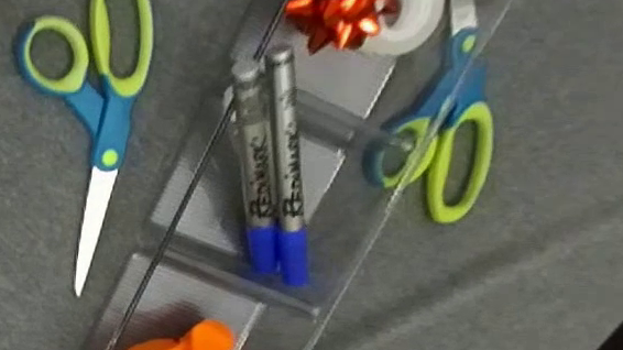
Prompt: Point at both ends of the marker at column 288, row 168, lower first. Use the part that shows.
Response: column 296, row 286 and column 279, row 44

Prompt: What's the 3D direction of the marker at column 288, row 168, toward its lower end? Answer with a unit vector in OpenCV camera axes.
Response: [0.08, 0.87, 0.49]

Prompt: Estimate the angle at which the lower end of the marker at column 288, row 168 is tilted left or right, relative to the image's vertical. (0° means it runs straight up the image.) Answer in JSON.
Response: {"direction": "right", "degrees": 4}

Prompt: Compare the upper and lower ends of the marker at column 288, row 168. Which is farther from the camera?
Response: the lower end

